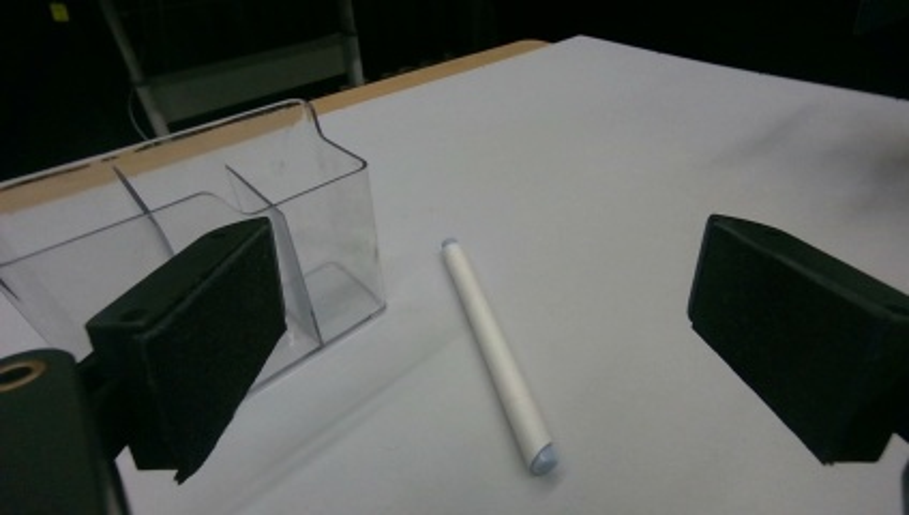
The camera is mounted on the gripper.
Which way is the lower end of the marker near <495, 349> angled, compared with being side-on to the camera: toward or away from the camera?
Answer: toward
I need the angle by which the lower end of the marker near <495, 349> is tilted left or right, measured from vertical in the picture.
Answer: 23 degrees right
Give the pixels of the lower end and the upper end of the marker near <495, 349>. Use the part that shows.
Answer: <548, 471> and <447, 239>
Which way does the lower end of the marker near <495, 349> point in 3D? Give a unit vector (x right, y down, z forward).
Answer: x=0.26, y=0.59, z=-0.76
